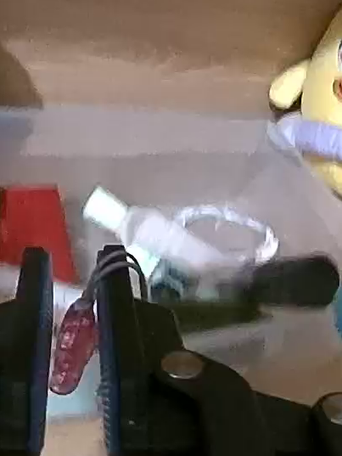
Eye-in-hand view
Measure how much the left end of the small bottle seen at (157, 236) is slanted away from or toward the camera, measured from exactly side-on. 5° toward
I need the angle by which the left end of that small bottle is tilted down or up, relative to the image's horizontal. 25° up
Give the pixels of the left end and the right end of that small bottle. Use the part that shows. (85, 202) and (229, 269)
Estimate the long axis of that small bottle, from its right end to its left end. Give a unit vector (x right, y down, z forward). (-0.90, -0.42, -0.10)
